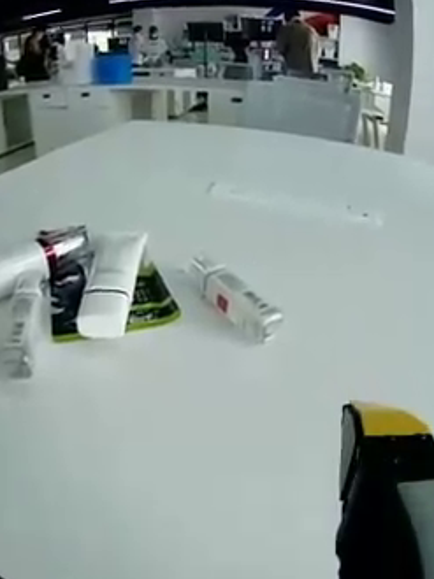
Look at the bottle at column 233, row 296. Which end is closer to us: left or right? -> right
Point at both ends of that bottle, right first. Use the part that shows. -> column 273, row 333 and column 192, row 260
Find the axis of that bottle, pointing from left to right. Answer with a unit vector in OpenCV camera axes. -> [0.58, 0.53, -0.62]
